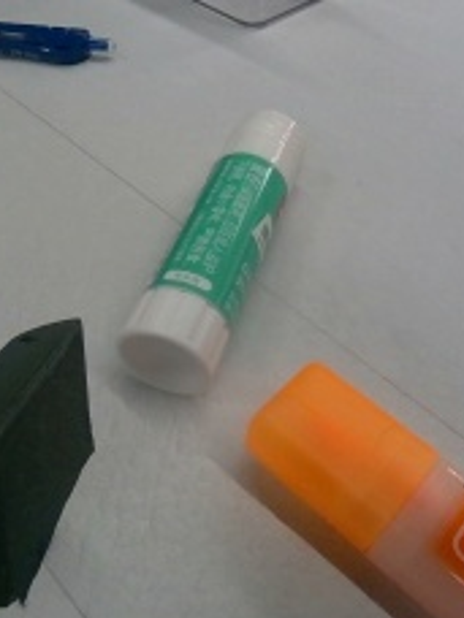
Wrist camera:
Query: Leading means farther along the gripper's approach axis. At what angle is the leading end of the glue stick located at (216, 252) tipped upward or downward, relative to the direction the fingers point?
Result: 36° up
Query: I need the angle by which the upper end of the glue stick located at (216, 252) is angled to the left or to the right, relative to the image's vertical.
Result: 26° right
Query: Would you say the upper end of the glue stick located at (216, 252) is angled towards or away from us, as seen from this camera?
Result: Away
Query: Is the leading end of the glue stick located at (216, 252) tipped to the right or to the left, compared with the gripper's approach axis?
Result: Right
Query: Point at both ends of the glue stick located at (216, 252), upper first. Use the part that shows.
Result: (282, 114) and (153, 384)
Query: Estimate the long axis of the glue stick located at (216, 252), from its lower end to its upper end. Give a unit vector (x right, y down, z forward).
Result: [0.31, -0.75, 0.59]
